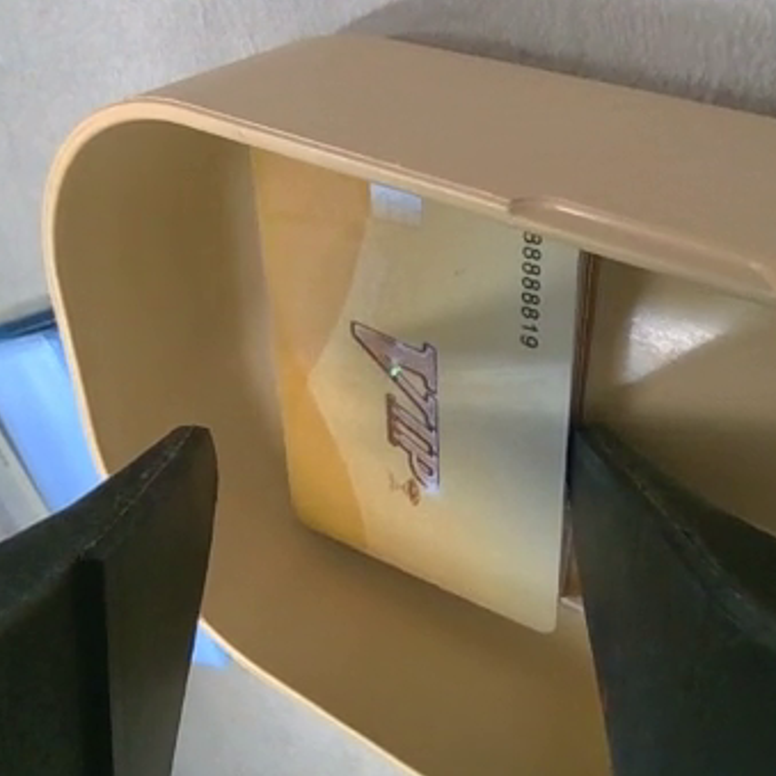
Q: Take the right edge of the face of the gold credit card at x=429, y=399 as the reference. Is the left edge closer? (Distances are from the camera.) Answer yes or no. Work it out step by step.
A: Normal (right, down, forward): (-0.57, 0.51, -0.64)
Result: no
